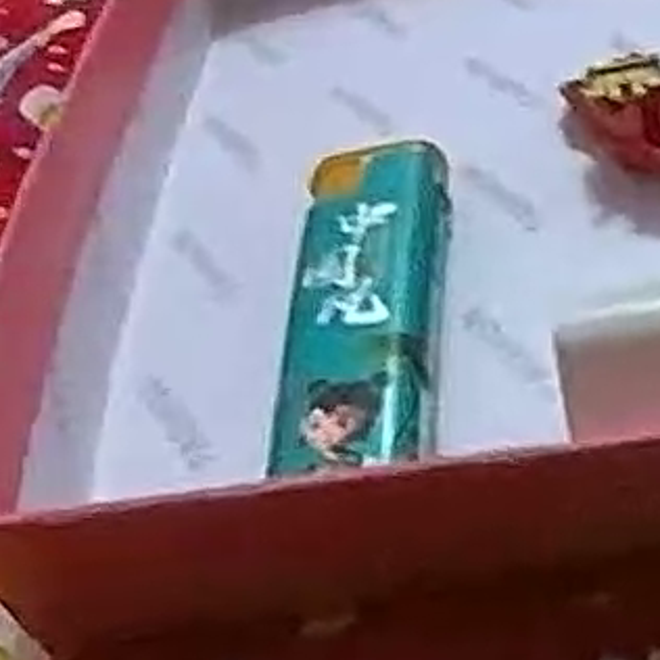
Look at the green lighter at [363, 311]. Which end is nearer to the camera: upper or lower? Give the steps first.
Ends: lower [347, 488]; upper [387, 136]
Axis, upper to lower (right, down, forward): [-0.08, 0.73, -0.68]
Result: Lower
